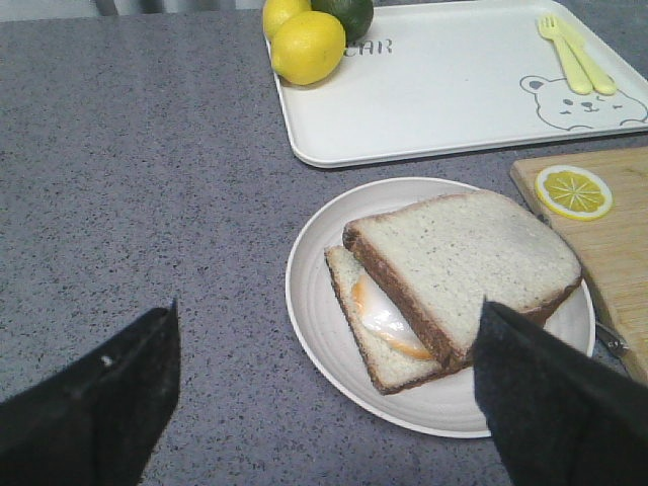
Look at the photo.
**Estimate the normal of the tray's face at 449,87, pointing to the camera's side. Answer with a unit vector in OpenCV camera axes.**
x=0.02, y=-0.62, z=-0.78

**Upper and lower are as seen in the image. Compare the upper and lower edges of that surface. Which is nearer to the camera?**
the lower edge

